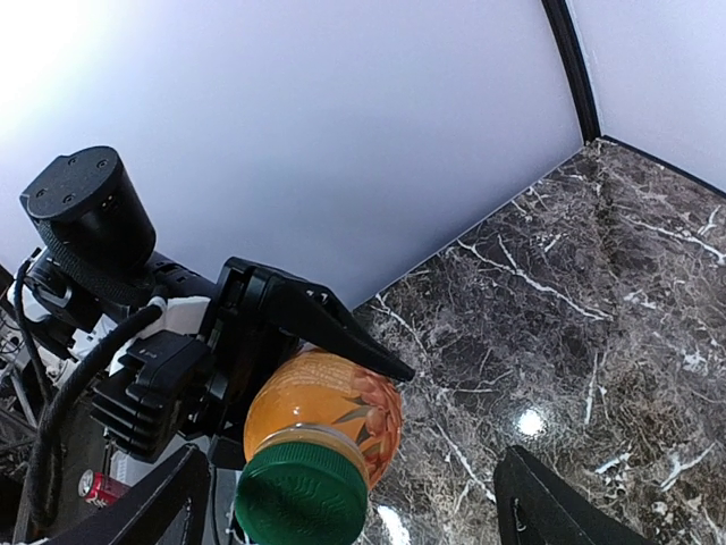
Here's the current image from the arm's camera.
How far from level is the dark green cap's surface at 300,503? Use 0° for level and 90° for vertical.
48 degrees

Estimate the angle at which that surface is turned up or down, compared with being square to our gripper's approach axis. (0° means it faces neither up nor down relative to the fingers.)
31 degrees up

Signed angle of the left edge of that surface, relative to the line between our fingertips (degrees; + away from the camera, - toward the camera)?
2

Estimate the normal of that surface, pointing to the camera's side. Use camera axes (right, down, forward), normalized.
(-0.02, -0.10, -0.99)

